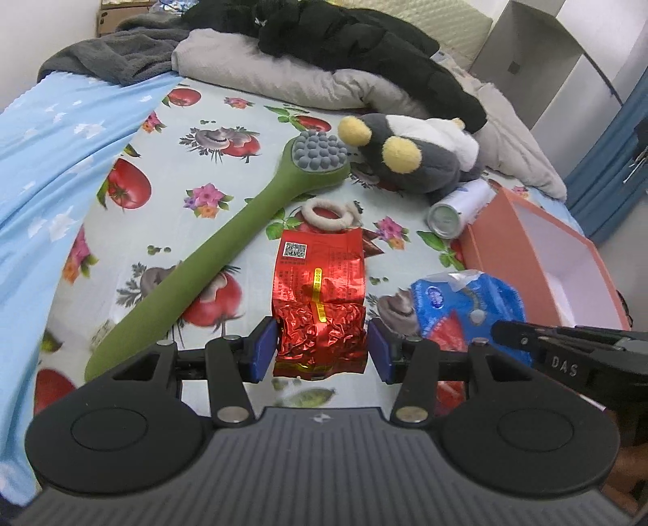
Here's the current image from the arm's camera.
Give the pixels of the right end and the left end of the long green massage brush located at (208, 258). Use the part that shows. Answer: (341, 141) and (91, 385)
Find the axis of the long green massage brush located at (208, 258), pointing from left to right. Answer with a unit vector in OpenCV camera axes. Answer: x=0.43, y=-0.62, z=0.65
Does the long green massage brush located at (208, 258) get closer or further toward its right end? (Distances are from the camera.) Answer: further
